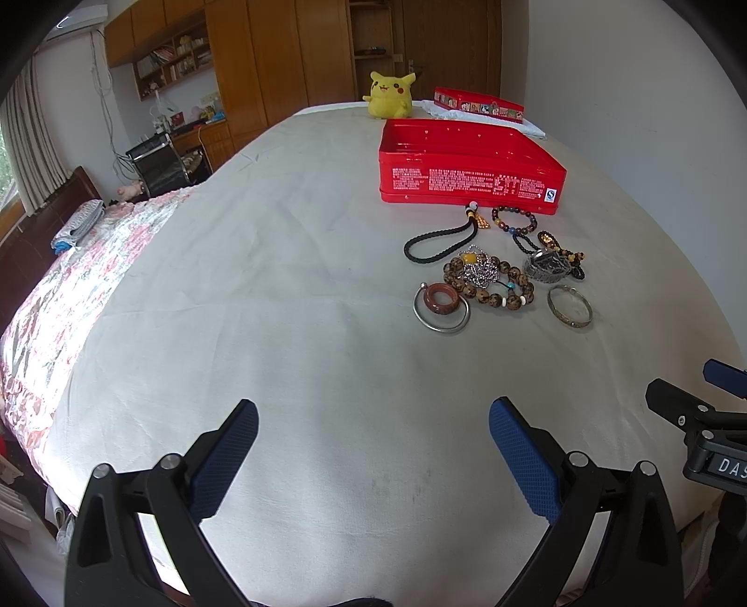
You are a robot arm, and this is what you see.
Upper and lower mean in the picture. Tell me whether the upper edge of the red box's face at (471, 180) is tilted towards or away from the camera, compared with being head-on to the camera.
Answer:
towards
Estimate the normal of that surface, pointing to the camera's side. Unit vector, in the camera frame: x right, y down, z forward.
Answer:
[-0.08, 0.73, -0.68]
